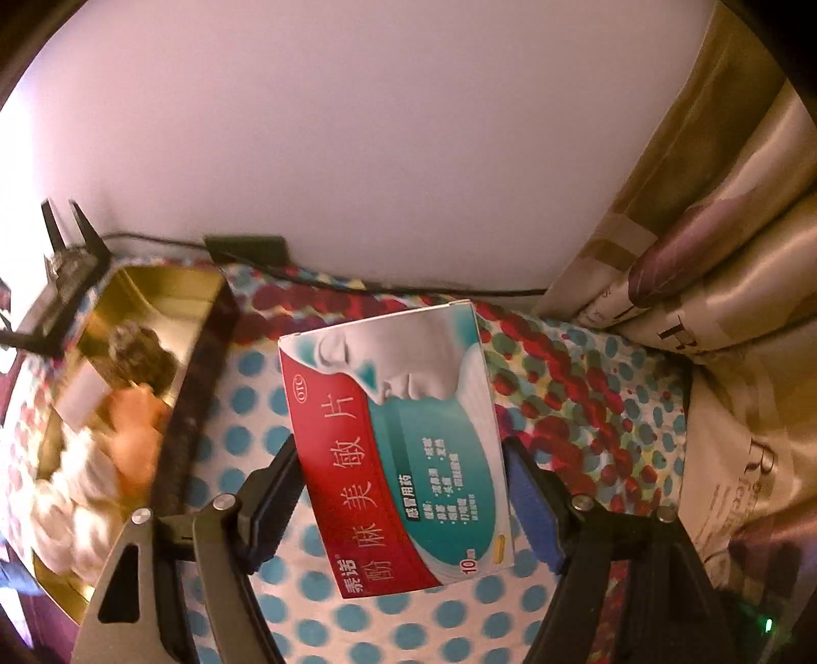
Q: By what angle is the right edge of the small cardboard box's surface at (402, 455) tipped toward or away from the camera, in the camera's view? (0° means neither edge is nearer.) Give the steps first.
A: Normal (right, down, forward): x=-0.03, y=-0.28, z=-0.96
Result: 3° toward the camera
